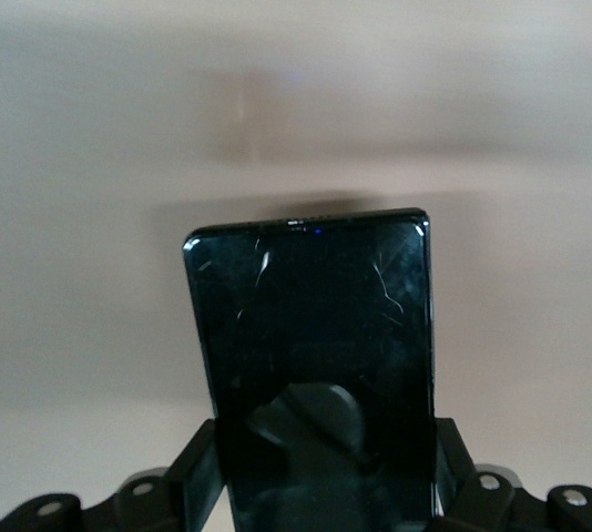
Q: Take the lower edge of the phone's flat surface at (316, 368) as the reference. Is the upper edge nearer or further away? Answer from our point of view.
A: Nearer
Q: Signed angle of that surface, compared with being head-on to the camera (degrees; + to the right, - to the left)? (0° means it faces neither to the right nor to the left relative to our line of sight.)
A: -6
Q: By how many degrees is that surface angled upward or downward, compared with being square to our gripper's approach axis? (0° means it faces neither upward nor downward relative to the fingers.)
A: Down by 8°
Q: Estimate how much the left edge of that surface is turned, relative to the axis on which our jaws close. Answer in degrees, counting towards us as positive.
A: 0
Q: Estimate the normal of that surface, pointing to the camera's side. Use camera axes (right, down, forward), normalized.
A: [-0.14, 0.21, -0.97]
